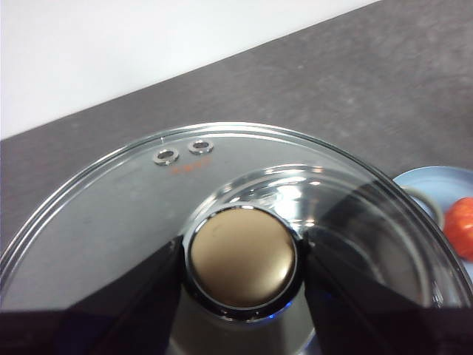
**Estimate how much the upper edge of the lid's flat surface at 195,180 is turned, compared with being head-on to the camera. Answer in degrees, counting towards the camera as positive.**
-34

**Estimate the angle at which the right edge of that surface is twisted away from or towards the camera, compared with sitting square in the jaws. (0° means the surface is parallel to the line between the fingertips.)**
away from the camera by 1°

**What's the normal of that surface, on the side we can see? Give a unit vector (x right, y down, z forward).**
x=-0.01, y=-0.57, z=-0.82

